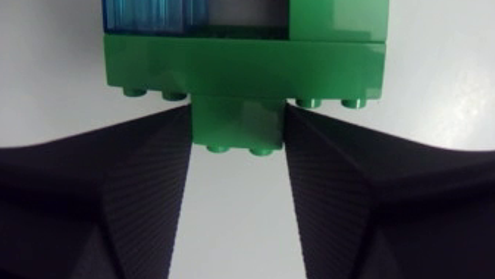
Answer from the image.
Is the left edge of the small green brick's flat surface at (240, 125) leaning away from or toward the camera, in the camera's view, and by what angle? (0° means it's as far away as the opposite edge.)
away by 4 degrees

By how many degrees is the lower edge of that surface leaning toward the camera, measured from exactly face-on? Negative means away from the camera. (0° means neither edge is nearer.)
-27

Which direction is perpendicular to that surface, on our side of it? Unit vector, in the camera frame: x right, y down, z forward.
[-0.04, 0.48, -0.87]

